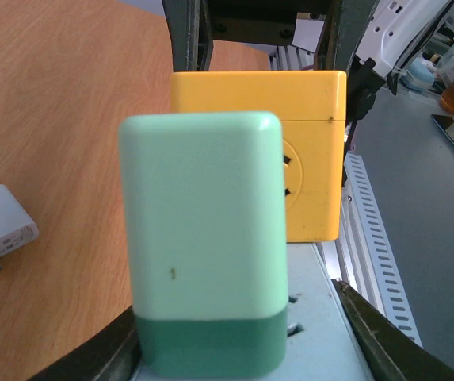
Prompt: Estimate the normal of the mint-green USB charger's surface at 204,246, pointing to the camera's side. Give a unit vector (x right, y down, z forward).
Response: [-0.10, 0.14, -0.99]

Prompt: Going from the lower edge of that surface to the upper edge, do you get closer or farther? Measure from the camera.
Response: closer

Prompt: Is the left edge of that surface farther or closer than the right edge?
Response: farther

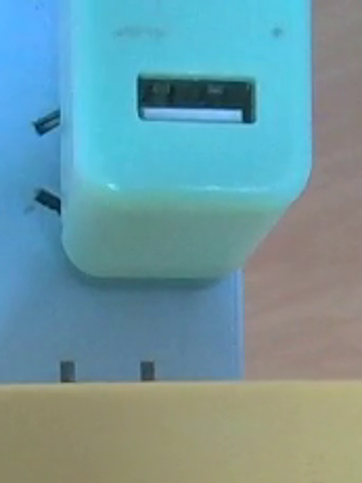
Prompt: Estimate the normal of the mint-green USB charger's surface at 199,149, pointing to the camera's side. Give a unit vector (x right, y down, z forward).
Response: [0.16, -0.29, -0.94]

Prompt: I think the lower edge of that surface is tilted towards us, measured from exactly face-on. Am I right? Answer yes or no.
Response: yes

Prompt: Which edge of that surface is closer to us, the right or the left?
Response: the left edge

